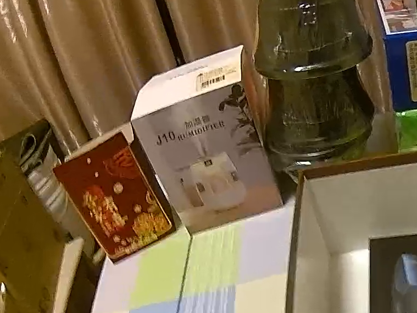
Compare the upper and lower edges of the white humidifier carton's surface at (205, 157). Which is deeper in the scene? The lower edge.
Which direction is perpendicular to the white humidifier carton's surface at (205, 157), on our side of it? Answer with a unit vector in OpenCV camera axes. [-0.06, 0.51, -0.86]
